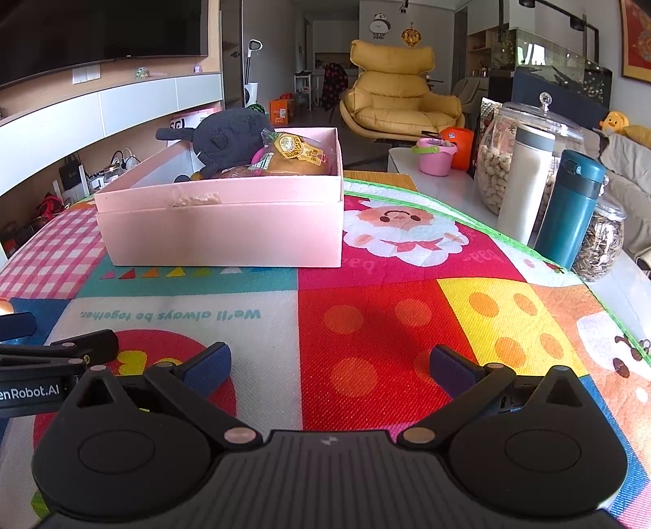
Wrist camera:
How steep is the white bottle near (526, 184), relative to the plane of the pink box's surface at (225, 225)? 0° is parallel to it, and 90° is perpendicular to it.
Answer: 0°
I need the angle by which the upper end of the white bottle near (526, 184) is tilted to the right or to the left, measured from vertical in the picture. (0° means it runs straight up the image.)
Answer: To the right by 12°
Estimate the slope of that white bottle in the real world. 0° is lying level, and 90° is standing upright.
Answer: 87°
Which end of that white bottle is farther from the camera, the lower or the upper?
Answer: The lower end
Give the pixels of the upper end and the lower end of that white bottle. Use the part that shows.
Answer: (536, 128) and (512, 239)
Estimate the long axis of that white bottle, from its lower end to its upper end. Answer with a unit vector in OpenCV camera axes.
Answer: x=-0.02, y=-0.84, z=-0.55
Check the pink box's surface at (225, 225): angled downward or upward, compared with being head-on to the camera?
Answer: Downward
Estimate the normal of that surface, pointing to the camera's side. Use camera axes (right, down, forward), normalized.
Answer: x=-0.02, y=0.55, z=-0.83
